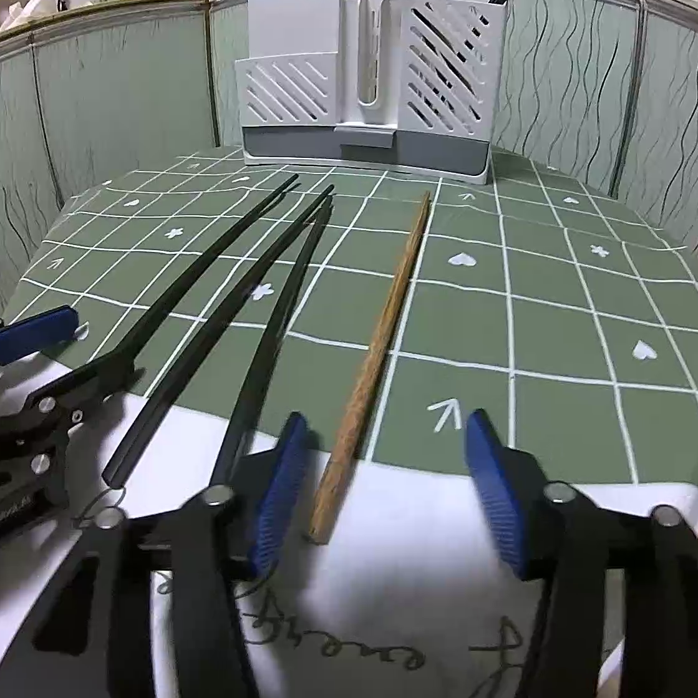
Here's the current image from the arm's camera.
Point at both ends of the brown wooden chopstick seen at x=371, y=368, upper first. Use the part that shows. x=430, y=192 and x=313, y=542
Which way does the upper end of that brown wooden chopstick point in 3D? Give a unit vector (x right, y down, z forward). x=0.29, y=-0.70, z=0.65
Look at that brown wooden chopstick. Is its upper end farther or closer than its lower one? farther
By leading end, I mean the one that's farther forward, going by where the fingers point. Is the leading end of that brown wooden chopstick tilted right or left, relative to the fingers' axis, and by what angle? right by 15°
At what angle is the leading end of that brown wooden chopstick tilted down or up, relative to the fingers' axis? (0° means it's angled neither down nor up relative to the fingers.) up by 28°
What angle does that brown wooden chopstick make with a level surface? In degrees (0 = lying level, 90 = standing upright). 2°
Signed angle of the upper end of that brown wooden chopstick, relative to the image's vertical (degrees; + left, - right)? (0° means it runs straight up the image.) -18
